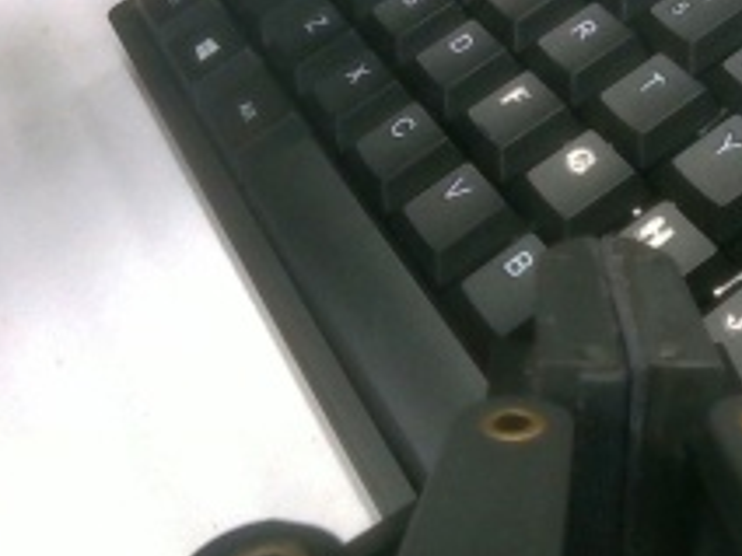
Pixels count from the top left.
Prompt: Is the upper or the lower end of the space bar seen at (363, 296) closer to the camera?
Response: The lower end.

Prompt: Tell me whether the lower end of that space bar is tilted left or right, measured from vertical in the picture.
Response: Right.

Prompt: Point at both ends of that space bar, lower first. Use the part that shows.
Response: (464, 454) and (261, 132)

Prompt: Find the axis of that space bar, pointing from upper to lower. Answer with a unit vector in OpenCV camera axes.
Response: (0.43, 0.68, -0.59)

